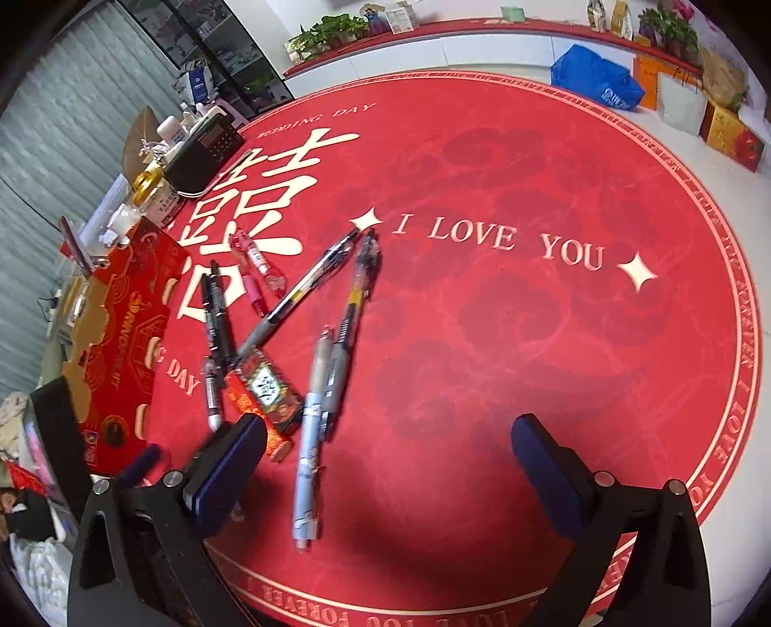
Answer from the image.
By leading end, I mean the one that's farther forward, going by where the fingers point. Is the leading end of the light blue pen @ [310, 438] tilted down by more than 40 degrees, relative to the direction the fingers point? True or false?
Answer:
false
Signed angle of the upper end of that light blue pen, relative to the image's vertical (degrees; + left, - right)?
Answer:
-6
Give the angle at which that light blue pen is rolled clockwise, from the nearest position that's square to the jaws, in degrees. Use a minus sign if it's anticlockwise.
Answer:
5
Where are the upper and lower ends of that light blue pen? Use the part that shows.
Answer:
[325, 326] and [302, 549]
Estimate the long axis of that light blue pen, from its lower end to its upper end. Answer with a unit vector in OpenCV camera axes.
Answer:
(0.08, -0.91, 0.41)
